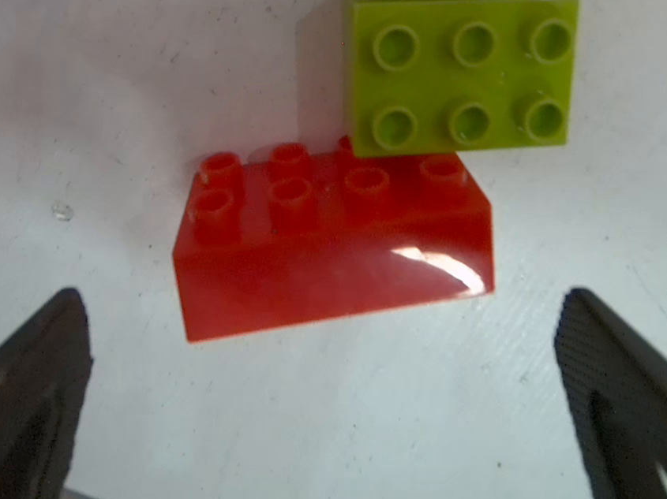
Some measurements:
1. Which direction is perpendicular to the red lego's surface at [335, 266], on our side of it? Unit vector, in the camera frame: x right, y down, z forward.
(0.11, 0.56, -0.82)
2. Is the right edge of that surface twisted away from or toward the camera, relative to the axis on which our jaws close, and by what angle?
5° away.
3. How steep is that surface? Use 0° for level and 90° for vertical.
1°.
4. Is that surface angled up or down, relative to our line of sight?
Down.
